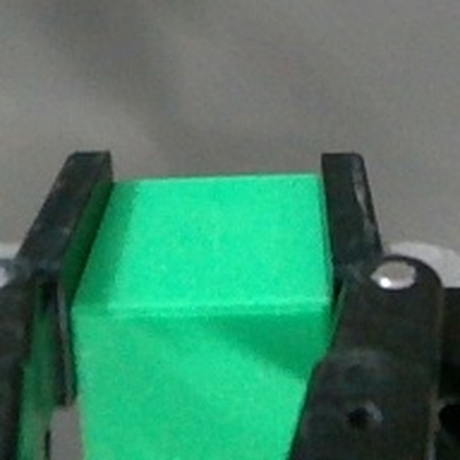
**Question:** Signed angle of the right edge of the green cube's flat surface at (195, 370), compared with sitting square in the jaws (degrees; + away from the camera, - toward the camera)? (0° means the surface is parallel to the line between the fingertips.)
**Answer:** 1

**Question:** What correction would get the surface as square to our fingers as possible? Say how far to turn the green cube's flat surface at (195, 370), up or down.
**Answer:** turn it up by 6°

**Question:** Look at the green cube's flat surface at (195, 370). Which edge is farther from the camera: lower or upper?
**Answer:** lower

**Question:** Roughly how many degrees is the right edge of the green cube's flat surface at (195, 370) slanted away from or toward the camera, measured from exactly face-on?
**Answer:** toward by 3°

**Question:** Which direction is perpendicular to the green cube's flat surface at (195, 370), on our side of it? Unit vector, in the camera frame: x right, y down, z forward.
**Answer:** [-0.02, 0.52, -0.86]

